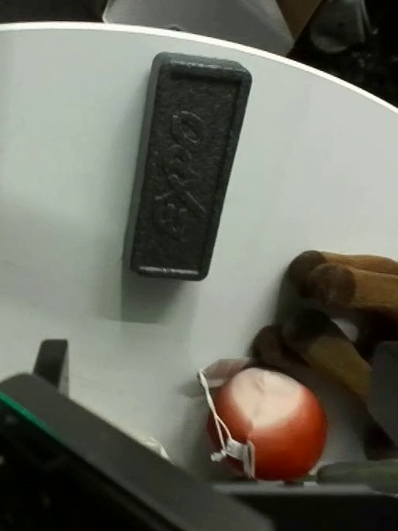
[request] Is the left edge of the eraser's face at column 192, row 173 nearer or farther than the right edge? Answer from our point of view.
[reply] nearer
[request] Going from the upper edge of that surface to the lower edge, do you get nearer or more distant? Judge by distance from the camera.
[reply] more distant
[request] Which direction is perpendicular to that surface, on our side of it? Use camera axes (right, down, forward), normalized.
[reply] [0.17, 0.41, -0.90]
